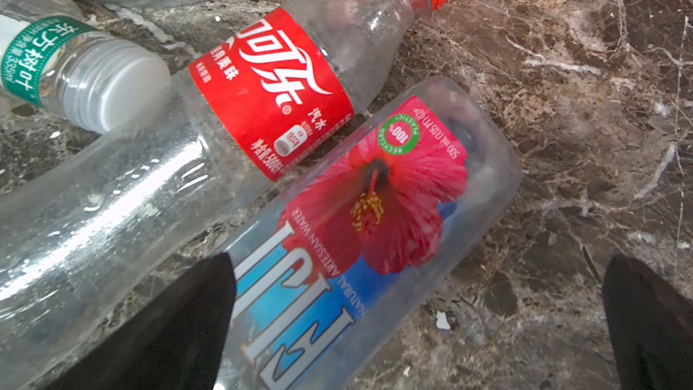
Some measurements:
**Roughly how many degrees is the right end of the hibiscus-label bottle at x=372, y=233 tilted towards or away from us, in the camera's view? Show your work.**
Ends: right x=491, y=120; left x=214, y=384
Axis, left to right (right, down, forward): (0.79, -0.62, 0.03)
Result: away from us by 2°

